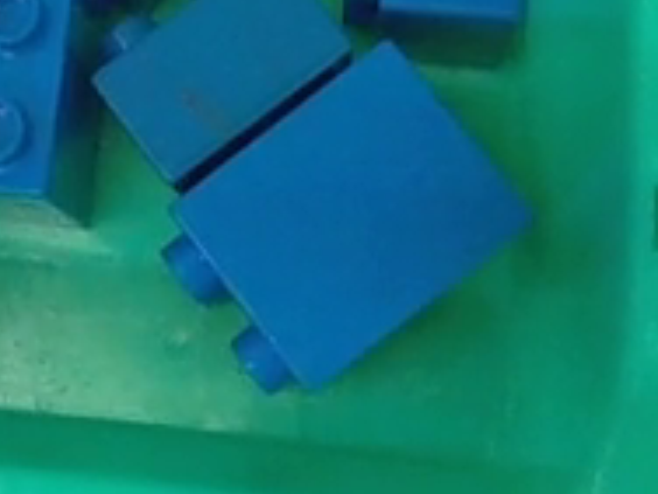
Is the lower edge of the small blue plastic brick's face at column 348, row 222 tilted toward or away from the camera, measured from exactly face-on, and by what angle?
Toward by 6°.
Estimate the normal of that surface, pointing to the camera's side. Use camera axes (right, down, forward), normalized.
x=-0.02, y=-0.08, z=-1.00
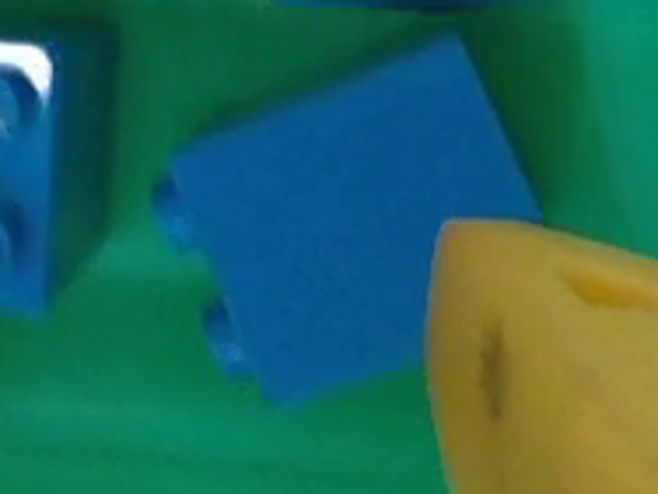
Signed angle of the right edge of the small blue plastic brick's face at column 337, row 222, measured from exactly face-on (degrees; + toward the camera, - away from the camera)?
4
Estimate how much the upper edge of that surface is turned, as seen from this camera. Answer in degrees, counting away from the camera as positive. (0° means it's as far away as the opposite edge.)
-12
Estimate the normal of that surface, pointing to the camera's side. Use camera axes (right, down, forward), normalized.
x=-0.08, y=0.22, z=-0.97
